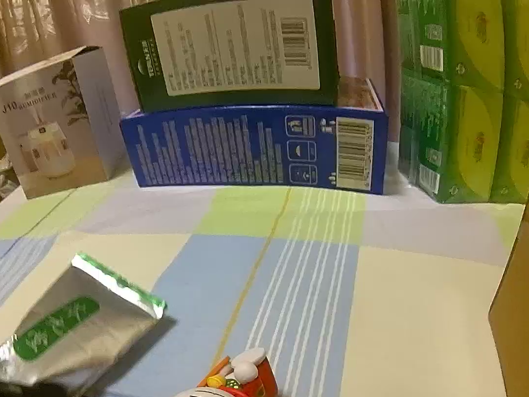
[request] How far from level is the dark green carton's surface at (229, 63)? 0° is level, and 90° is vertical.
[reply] 90 degrees.
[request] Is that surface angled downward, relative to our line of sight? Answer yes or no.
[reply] Yes.
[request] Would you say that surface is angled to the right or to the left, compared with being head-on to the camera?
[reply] Left.
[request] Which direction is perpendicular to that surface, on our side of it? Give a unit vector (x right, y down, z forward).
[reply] (-0.19, 0.47, -0.86)
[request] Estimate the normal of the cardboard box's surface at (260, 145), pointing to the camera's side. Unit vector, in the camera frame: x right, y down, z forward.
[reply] (-0.19, 0.44, -0.88)
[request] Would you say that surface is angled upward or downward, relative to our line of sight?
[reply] Down.
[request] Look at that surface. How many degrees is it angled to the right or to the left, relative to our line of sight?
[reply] 12 degrees left.
